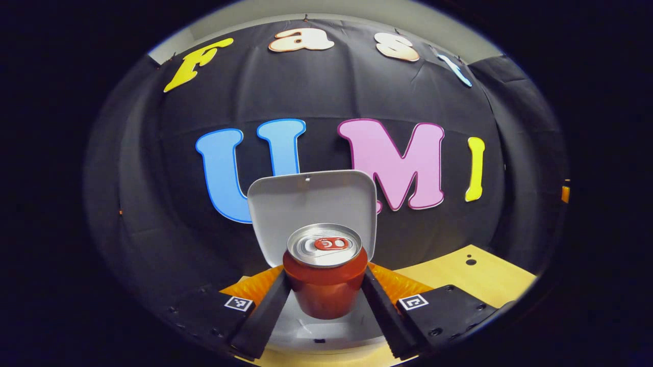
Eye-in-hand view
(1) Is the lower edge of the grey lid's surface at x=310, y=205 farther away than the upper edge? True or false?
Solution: true
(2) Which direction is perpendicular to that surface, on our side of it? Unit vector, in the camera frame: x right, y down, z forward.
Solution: x=0.06, y=0.16, z=-0.98
